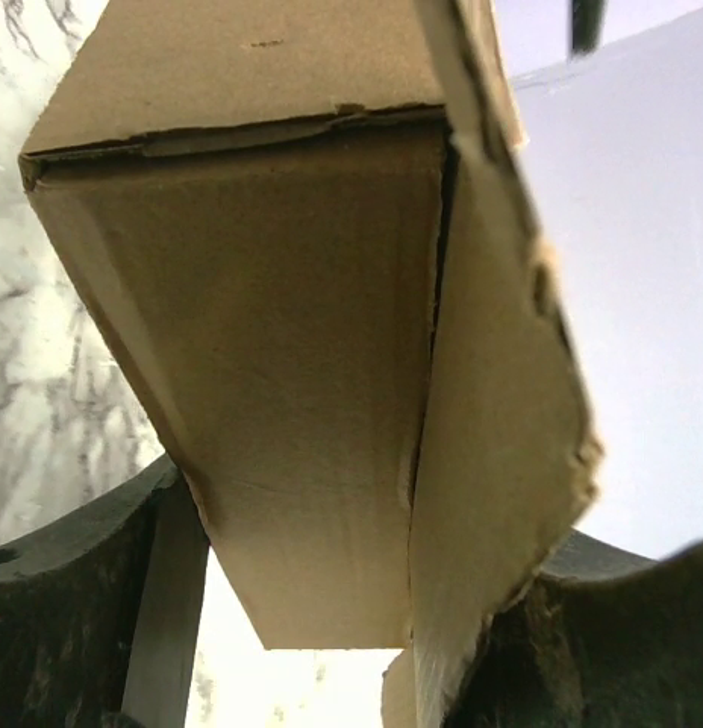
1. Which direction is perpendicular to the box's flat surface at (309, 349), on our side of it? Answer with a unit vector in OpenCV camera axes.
x=-0.04, y=0.73, z=-0.68
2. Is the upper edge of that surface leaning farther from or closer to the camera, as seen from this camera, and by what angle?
Closer to the camera by 46 degrees
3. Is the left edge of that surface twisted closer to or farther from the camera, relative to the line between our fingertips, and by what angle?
Farther from the camera by 4 degrees
